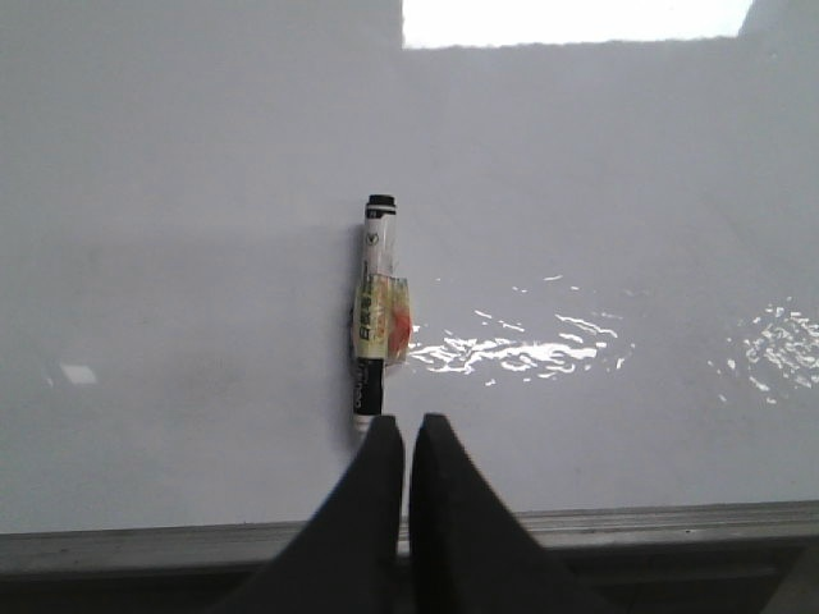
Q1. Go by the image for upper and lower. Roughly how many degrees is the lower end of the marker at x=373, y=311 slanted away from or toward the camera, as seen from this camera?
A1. 4 deg away from the camera

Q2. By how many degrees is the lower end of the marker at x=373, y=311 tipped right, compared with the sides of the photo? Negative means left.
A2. -3

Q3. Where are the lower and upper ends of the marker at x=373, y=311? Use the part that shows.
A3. x=366, y=430 and x=379, y=194

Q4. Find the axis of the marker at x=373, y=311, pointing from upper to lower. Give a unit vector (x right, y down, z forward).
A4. [-0.06, 1.00, 0.06]

